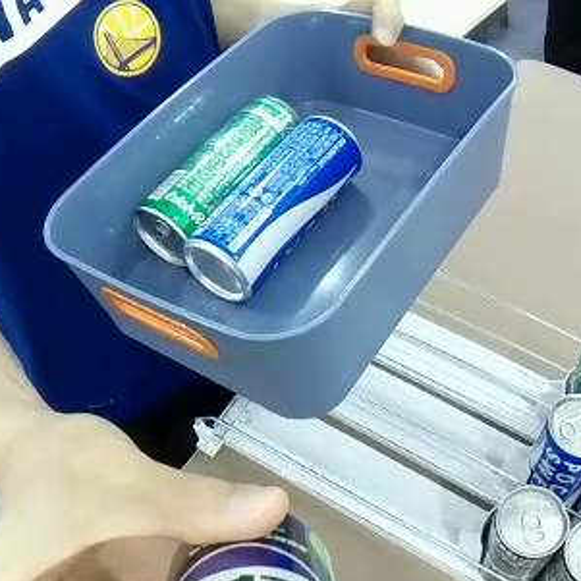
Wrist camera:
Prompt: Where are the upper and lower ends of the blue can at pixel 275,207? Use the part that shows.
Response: 343,126 and 208,289

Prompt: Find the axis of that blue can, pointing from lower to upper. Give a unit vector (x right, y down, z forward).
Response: (0.54, -0.72, 0.43)

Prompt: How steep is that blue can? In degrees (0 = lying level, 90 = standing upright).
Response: 3°

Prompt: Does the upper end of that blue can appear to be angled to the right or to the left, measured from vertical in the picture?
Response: right

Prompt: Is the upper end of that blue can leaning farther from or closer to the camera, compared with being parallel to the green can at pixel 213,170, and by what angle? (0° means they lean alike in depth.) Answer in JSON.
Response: {"direction": "none", "degrees": 0}

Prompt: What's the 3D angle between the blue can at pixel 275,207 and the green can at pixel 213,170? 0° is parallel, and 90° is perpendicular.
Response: 2°

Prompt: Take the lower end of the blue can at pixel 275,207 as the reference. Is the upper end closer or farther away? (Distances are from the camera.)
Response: farther away

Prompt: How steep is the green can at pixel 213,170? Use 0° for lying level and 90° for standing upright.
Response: 2°

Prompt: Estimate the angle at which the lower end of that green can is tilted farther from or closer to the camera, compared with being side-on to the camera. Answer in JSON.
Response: {"direction": "closer", "degrees": 30}

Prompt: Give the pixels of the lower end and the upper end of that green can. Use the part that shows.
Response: 144,243 and 283,100

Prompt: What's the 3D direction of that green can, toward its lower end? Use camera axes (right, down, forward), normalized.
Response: (-0.56, 0.70, -0.43)

